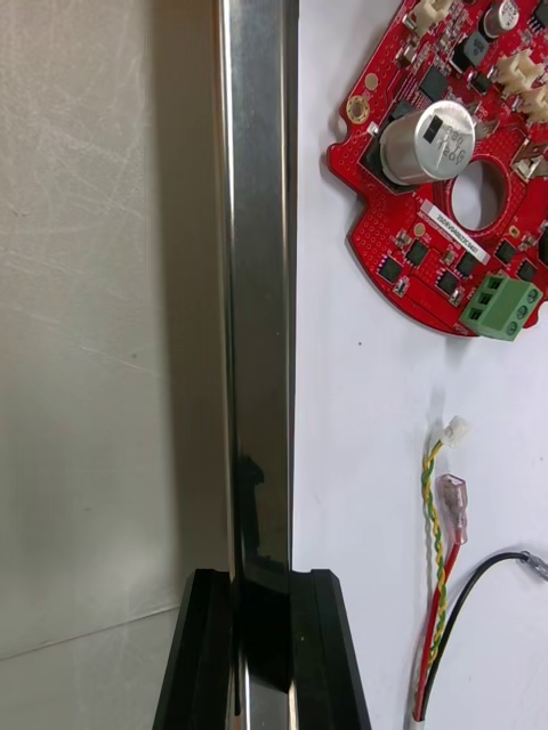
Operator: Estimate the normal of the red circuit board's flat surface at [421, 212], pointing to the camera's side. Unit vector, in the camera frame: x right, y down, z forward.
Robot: x=0.23, y=0.22, z=-0.95
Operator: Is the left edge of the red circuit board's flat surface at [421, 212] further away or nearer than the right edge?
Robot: Nearer.
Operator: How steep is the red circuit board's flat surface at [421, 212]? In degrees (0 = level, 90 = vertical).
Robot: 12°.
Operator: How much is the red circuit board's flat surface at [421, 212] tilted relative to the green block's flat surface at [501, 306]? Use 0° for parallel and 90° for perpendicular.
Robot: 64°.
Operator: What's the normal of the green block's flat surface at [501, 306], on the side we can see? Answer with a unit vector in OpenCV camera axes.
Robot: x=-0.65, y=-0.31, z=-0.70
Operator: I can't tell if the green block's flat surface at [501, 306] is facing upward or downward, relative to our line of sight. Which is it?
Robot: Up.
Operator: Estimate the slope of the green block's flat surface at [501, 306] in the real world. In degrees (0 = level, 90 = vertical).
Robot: 72°.
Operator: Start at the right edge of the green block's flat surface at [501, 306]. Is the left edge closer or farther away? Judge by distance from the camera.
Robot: Farther away.
